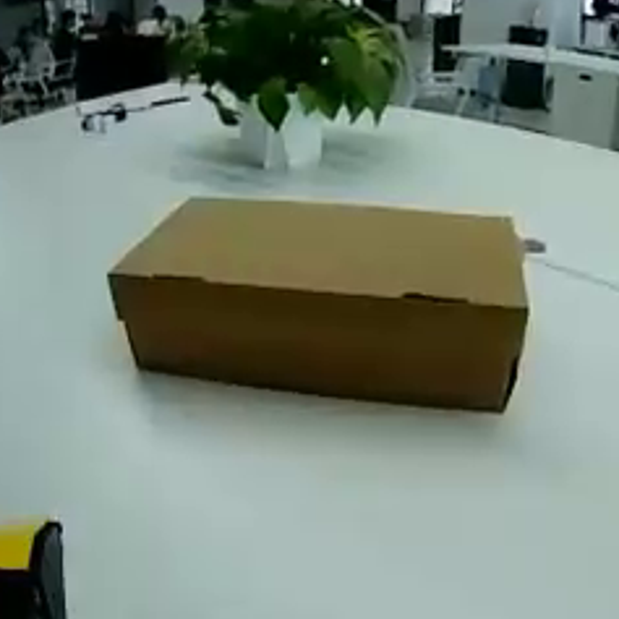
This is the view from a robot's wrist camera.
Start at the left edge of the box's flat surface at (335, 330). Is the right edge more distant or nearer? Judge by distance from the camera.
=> nearer
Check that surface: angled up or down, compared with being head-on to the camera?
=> down
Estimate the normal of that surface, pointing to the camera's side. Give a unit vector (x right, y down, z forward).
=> (-0.24, 0.55, -0.80)
